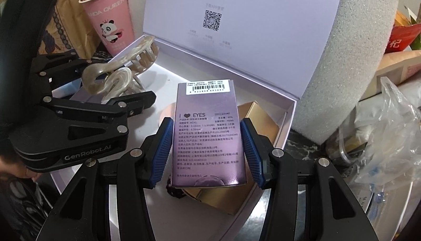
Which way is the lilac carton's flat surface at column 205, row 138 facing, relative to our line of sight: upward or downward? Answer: Upward.
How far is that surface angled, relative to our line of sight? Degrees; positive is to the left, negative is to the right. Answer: 3
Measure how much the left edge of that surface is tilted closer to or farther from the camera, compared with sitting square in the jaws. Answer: 2° farther from the camera.
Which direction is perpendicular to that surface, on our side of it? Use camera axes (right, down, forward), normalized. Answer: [-0.02, -0.47, -0.88]
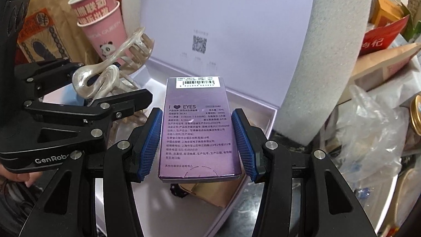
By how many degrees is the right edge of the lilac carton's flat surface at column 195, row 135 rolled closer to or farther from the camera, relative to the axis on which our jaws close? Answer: 1° closer to the camera.
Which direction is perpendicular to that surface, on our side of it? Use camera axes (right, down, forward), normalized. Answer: [0.04, -0.53, -0.85]
